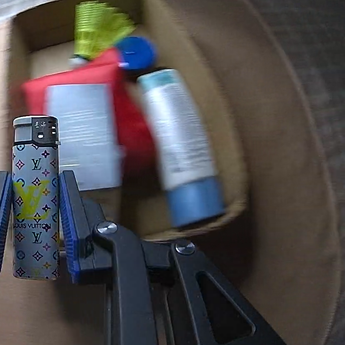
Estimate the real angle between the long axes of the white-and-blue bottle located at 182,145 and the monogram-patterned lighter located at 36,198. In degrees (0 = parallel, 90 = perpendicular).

16 deg.

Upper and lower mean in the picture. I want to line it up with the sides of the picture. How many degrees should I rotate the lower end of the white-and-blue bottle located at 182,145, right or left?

Turn it 14 deg left.

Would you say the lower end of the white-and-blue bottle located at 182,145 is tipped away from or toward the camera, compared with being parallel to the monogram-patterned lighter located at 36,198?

Toward the camera.

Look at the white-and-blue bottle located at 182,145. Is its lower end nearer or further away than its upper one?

Nearer.

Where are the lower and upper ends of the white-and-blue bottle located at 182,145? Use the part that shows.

197,223 and 158,69

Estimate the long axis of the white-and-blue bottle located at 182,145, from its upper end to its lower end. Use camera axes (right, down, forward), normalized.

(0.21, 0.94, -0.27)

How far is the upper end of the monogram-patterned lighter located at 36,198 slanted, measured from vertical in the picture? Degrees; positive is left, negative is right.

1

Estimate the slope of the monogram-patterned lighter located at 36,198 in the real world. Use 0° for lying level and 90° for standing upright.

15 deg.

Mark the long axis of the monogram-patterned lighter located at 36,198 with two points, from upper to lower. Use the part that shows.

35,115 and 36,280

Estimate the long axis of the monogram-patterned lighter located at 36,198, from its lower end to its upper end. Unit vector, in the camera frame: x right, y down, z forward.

(-0.10, -0.99, 0.03)

